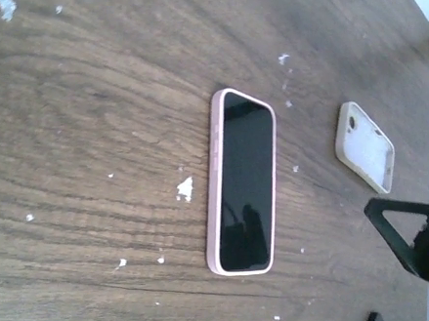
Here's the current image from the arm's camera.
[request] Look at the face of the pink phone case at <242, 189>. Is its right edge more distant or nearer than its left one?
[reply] More distant.
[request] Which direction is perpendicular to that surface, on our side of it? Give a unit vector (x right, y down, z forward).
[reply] [0.73, -0.13, -0.67]
